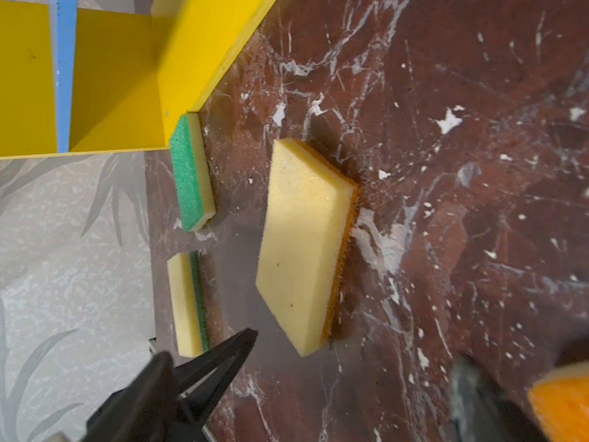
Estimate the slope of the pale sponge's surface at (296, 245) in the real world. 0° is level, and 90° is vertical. 3°
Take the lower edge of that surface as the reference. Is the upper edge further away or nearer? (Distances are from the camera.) nearer
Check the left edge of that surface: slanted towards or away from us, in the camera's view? away
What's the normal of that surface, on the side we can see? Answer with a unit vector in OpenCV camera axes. x=-0.83, y=0.17, z=-0.53
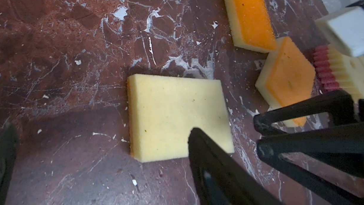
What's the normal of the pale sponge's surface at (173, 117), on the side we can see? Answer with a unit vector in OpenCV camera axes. x=0.68, y=-0.08, z=-0.73
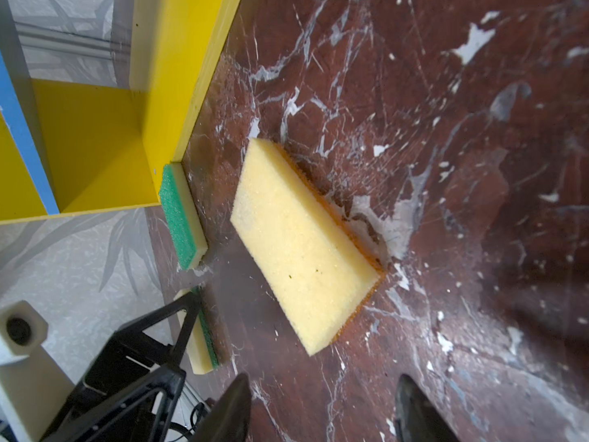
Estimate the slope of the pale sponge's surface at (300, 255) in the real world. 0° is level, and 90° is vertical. 2°
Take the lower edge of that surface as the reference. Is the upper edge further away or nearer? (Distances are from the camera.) nearer
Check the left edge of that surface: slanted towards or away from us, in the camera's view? away
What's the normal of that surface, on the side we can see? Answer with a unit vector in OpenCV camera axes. x=-0.78, y=0.15, z=-0.60
